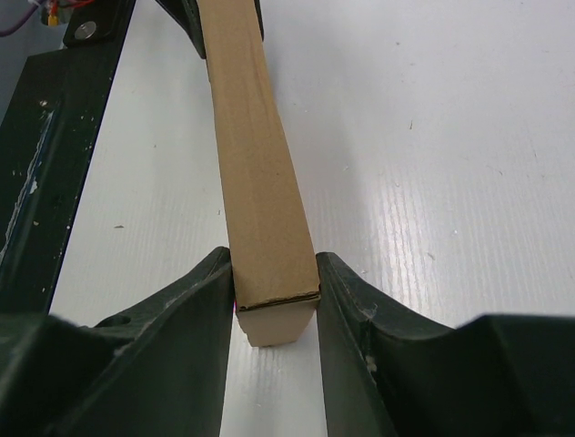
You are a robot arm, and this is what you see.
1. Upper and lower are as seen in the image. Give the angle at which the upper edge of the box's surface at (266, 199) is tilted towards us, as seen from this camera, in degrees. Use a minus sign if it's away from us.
-29
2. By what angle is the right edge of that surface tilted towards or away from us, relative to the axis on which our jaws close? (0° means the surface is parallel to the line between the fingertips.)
1 degree towards us.
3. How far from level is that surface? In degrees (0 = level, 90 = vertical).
13 degrees.
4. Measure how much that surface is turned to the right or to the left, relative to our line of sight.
3 degrees to the left.
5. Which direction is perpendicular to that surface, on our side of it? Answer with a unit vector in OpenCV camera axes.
x=0.01, y=-0.43, z=-0.90
